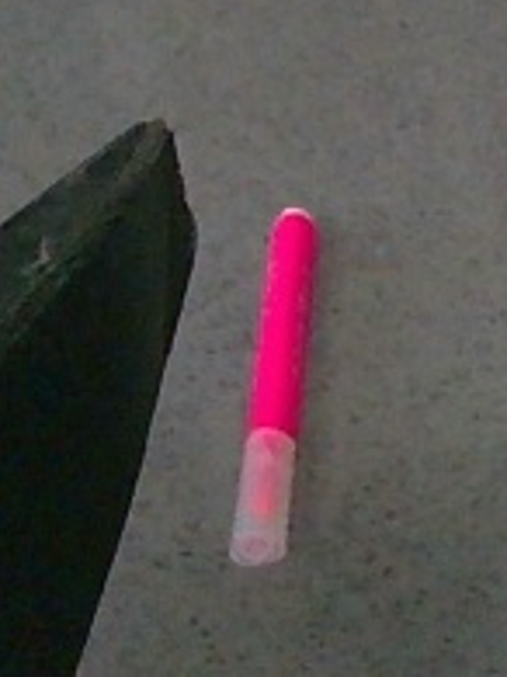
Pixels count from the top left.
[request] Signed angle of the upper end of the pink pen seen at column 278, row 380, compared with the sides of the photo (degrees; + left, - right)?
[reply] -7
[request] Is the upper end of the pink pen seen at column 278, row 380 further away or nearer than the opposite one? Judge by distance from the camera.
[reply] Further away.
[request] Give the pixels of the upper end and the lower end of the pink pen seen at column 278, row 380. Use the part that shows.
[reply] column 297, row 209 and column 256, row 564
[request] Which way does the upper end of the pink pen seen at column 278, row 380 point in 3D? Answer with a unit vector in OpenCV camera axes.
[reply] x=0.08, y=-0.78, z=0.62
